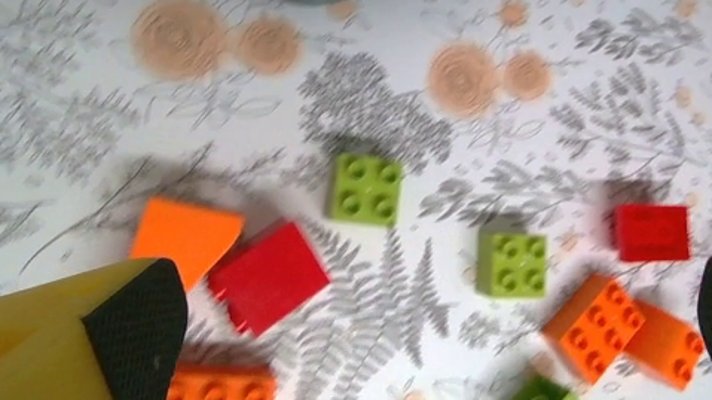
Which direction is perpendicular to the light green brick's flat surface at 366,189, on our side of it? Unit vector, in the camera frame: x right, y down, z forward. (0.27, 0.02, -0.96)
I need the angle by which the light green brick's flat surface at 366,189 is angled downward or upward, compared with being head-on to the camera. 0 degrees.
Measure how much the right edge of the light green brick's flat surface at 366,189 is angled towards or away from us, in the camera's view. Away by 16 degrees.
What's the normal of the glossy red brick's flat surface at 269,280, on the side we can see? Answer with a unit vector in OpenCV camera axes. (0.24, 0.04, -0.97)
